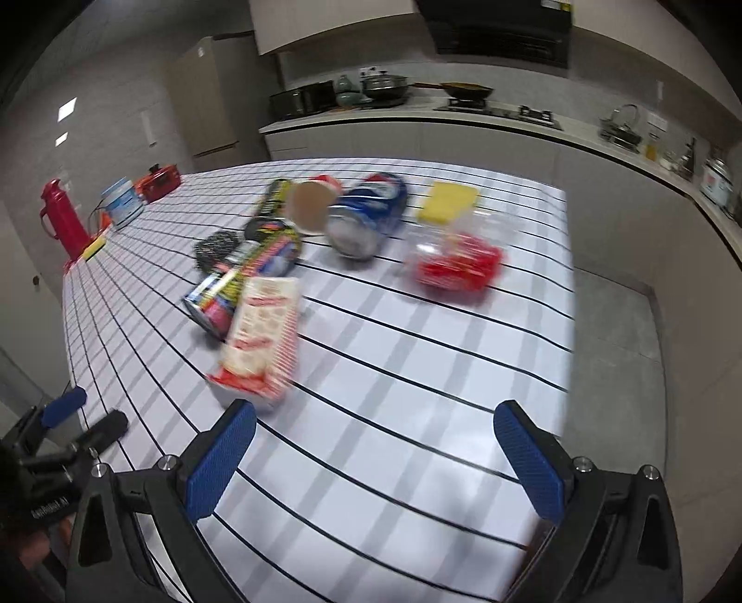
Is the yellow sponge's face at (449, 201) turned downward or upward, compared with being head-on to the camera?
Up

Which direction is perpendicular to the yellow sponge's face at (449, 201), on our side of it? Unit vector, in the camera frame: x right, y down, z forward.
x=-0.09, y=-0.67, z=-0.74

